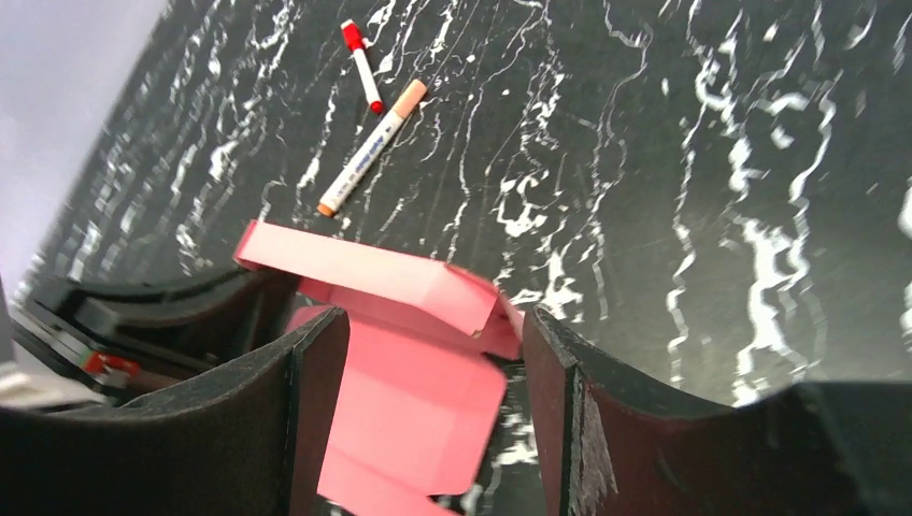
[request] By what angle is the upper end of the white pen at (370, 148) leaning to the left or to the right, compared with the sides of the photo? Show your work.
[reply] Ends: upper (421, 82); lower (321, 214)
Result: 37° right
